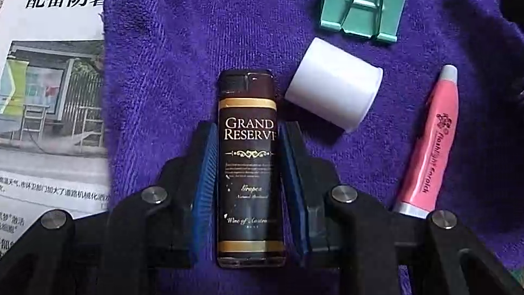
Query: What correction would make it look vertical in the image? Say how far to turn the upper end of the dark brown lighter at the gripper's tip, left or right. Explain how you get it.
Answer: Ends: upper (246, 69); lower (251, 267)
Result: Turn it right by 1 degree.
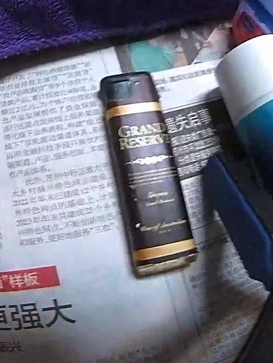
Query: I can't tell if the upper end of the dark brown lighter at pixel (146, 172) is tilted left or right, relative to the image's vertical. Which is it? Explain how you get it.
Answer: Ends: upper (125, 72); lower (164, 271)
Result: Left.
